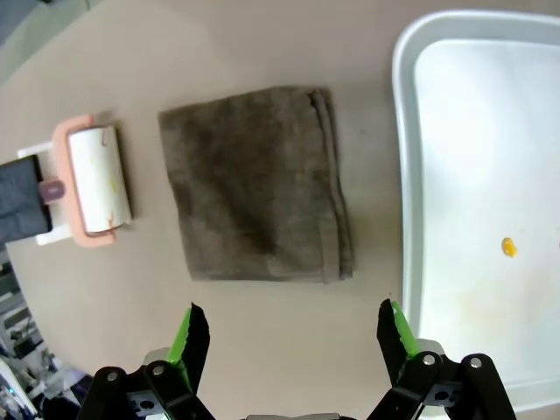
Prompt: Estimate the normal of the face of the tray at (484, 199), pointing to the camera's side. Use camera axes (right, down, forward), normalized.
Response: x=-0.31, y=0.25, z=-0.92

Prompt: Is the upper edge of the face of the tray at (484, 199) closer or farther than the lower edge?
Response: closer

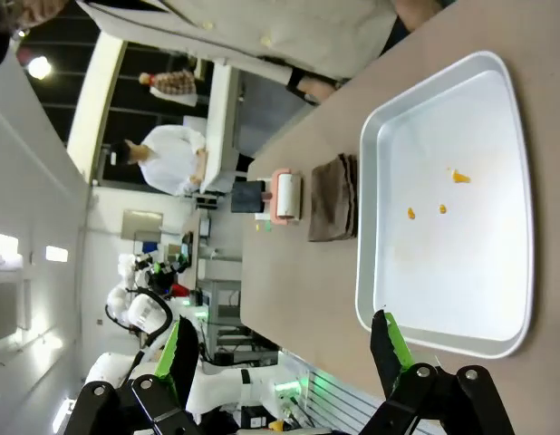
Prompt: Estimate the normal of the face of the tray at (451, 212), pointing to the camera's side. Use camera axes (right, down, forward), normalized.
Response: x=-0.92, y=-0.11, z=-0.39

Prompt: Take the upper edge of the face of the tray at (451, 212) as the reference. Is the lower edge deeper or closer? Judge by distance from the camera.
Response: closer

